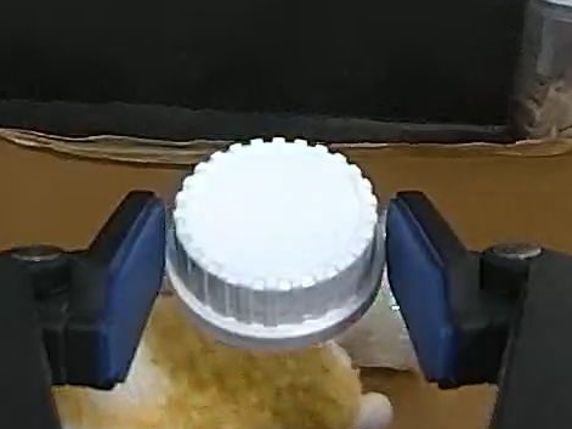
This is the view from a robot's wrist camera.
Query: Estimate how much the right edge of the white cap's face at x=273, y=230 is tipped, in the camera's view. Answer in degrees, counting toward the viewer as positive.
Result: 2
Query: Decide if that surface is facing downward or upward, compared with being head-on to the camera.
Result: up
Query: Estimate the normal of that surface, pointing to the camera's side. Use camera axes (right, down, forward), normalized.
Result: [-0.02, -0.69, -0.72]
